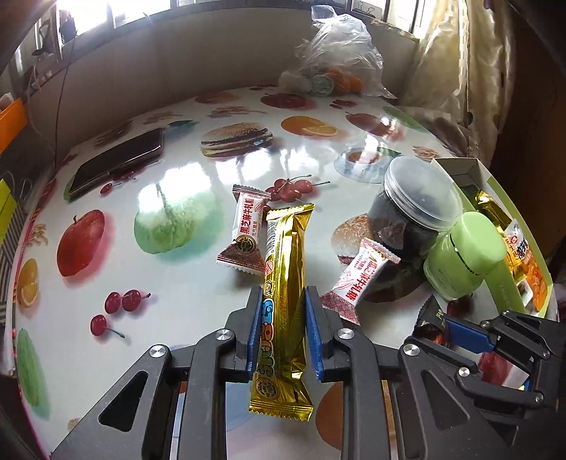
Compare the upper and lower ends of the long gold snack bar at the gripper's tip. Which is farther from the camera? the upper end
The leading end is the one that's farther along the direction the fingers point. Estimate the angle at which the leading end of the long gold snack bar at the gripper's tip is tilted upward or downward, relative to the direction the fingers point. upward by 48°
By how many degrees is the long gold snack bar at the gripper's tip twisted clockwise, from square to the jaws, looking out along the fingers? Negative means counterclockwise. 4
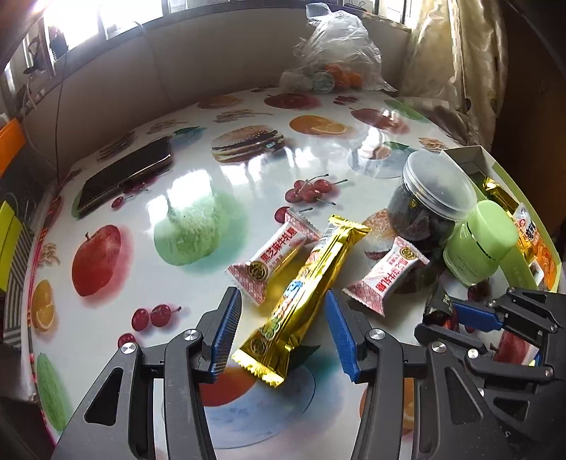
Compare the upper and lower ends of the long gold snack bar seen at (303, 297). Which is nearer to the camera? the lower end
